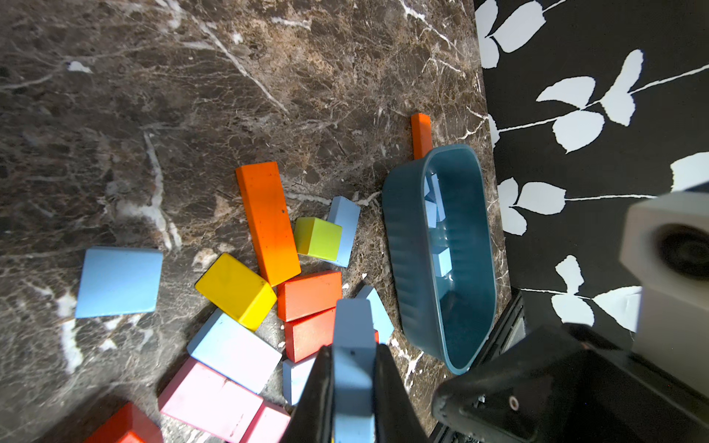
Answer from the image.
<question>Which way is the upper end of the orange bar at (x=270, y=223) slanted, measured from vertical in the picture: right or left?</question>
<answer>Left</answer>
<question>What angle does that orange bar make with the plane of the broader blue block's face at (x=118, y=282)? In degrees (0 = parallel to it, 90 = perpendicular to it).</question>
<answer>0 deg</answer>
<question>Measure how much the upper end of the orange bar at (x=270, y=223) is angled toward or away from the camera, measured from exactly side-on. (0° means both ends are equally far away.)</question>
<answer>5 deg toward</answer>
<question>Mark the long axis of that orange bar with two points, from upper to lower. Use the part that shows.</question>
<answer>(x=256, y=163) and (x=285, y=282)</answer>
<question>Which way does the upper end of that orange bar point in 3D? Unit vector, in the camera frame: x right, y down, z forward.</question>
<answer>x=-0.21, y=-0.97, z=-0.15</answer>
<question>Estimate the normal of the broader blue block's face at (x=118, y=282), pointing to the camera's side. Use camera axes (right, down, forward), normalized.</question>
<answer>x=0.65, y=-0.02, z=-0.76</answer>
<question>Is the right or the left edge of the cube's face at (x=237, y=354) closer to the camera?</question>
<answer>Left</answer>
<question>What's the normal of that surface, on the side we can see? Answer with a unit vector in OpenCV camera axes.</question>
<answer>x=0.69, y=-0.01, z=-0.73</answer>
